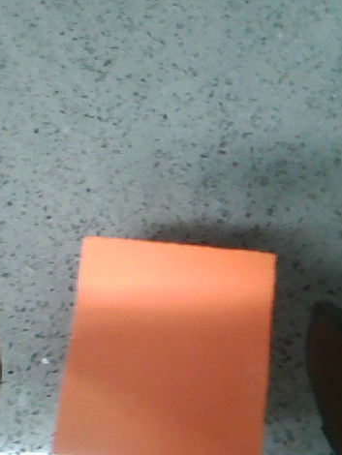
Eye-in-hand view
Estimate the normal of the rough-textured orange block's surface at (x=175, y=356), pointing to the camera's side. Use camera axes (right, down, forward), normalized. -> [0.02, -0.23, -0.97]
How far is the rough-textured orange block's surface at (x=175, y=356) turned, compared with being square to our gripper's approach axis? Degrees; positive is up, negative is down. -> 36
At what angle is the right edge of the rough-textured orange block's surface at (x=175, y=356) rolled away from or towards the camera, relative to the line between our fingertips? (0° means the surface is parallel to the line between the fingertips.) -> 0 degrees.
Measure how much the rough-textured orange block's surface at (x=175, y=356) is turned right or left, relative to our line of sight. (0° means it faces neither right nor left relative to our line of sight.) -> Right by 2 degrees.
